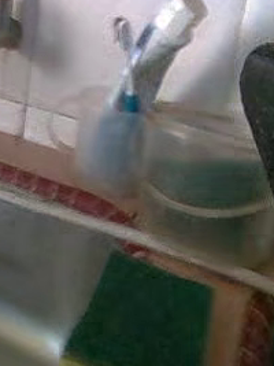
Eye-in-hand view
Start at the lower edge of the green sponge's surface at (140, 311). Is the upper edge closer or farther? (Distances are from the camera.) farther
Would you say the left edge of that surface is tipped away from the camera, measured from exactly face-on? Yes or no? no
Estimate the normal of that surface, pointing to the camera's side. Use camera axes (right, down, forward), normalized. x=0.13, y=-0.86, z=-0.50
